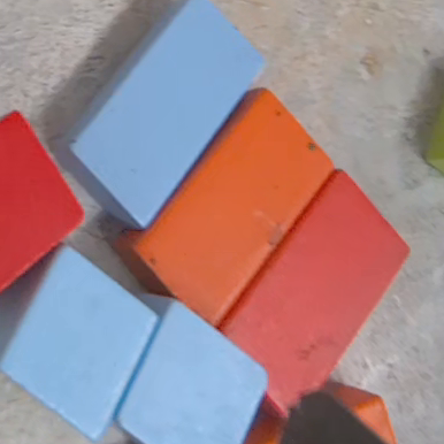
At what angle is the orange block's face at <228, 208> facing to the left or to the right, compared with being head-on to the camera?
right by 31 degrees
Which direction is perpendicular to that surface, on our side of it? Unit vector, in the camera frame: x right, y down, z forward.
[0.51, 0.00, -0.86]
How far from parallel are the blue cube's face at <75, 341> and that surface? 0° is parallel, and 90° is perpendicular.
2 degrees
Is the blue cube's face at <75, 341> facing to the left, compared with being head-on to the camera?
no
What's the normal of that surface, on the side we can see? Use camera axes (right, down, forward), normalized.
[0.54, 0.00, -0.84]
